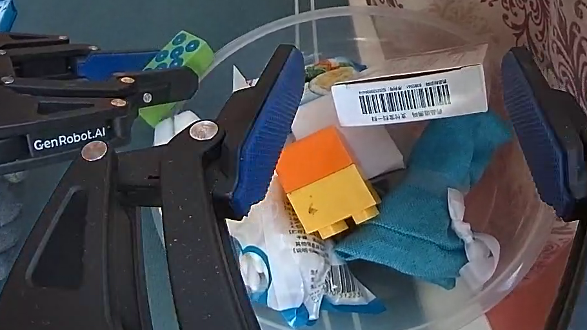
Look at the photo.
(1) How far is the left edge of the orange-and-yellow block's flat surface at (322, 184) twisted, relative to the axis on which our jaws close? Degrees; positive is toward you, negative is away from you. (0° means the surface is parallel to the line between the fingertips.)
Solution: -3
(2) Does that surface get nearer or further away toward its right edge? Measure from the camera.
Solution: Nearer.
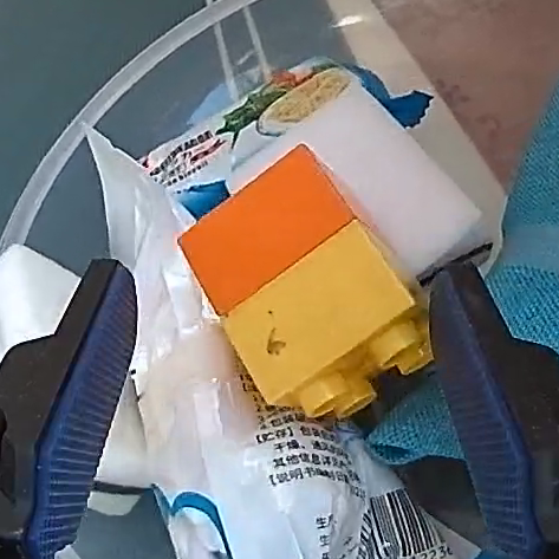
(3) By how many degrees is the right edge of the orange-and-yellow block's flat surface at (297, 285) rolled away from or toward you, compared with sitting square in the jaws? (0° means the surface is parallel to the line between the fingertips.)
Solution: Toward by 24°.
